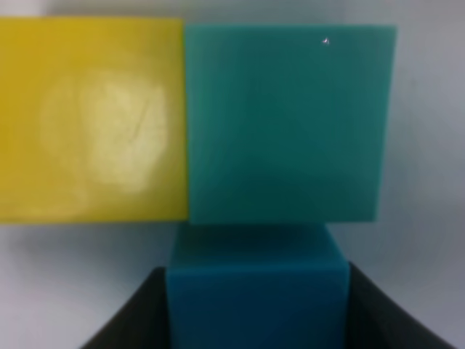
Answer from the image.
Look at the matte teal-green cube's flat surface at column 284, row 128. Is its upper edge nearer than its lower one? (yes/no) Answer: Yes
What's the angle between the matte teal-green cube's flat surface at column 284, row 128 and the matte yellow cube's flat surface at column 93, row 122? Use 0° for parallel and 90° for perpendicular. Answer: 2 degrees
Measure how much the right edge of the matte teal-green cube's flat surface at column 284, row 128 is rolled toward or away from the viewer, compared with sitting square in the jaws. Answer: Away by 1 degree
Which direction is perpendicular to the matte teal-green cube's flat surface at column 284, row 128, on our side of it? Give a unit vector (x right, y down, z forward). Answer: (0.04, 0.26, -0.97)
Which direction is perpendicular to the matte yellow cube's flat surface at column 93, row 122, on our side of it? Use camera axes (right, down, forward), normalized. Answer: (0.06, 0.24, -0.97)
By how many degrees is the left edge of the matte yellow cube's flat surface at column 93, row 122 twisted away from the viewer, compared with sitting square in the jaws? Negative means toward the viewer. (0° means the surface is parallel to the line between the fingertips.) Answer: -2
